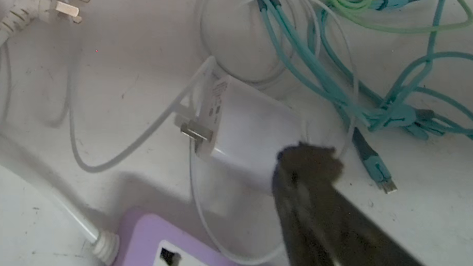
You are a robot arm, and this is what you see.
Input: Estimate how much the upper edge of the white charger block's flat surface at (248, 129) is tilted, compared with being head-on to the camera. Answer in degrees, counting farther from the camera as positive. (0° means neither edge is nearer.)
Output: 8
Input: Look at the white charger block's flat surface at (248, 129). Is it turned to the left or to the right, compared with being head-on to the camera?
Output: To the right
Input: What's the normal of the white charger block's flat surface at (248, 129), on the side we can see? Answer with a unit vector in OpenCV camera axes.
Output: x=0.48, y=-0.11, z=-0.87
